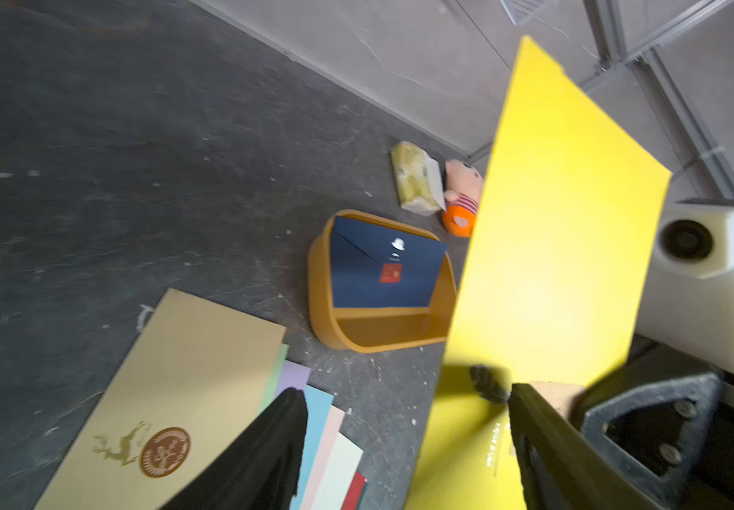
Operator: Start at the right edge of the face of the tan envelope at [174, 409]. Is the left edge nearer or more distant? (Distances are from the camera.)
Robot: nearer
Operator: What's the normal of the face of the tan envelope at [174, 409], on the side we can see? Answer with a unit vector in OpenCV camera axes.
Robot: [0.60, -0.33, -0.73]
